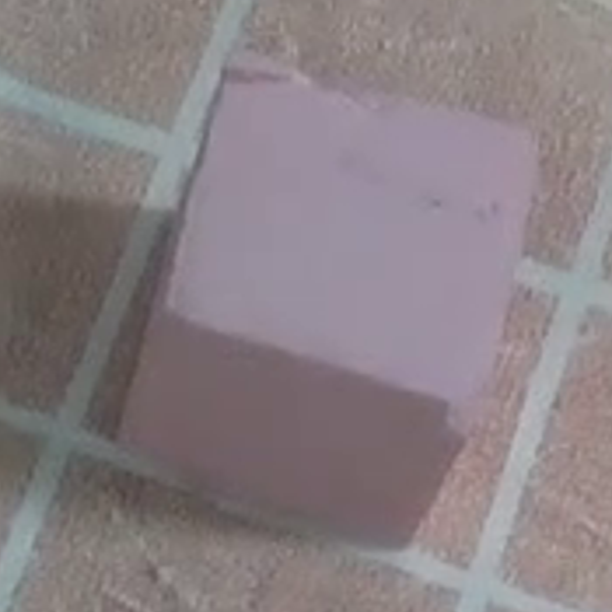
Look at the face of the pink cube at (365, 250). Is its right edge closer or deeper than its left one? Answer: deeper
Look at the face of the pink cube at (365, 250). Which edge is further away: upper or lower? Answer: upper
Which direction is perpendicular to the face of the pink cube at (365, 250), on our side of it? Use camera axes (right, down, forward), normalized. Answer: (0.21, -0.51, -0.84)
